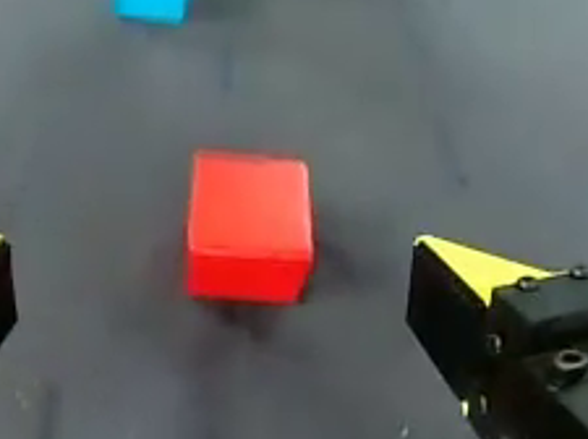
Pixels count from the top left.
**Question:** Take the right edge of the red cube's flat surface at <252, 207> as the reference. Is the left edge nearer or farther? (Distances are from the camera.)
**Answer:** Nearer

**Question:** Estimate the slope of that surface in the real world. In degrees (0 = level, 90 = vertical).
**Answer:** 4 degrees

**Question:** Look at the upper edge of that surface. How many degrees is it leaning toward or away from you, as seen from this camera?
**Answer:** Away from me by 28 degrees

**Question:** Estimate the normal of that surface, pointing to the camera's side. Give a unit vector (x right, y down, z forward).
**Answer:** [0.20, -0.45, -0.87]

